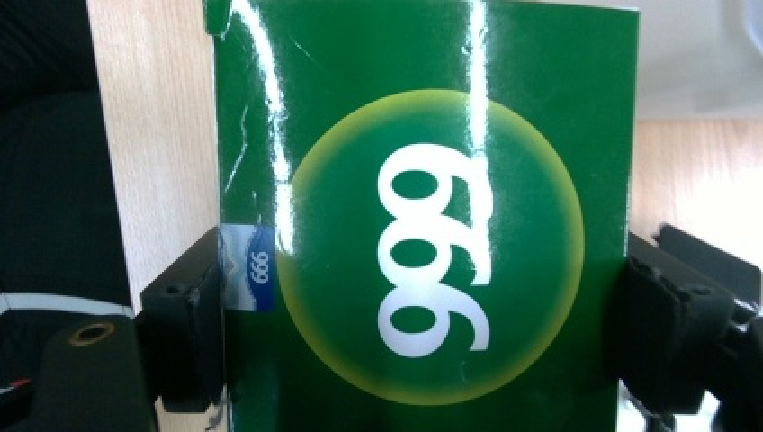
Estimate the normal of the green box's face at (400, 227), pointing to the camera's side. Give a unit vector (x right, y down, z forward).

[0.01, 0.11, -0.99]

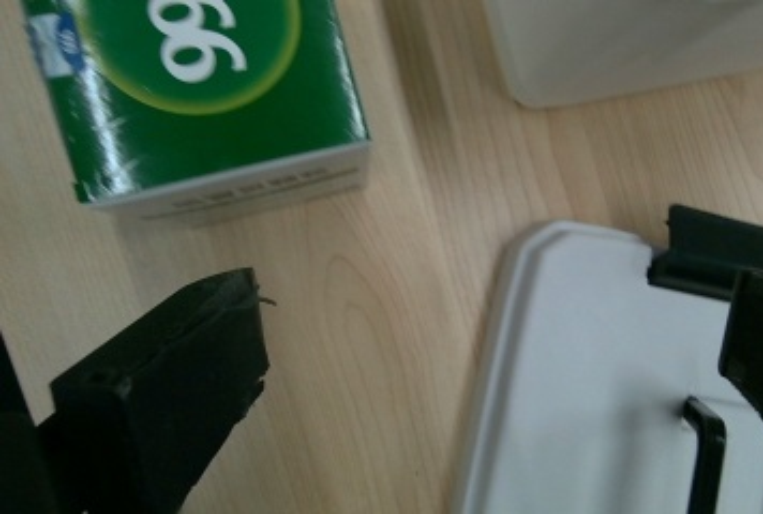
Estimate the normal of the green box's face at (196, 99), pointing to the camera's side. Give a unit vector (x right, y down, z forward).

[0.05, 0.01, -1.00]

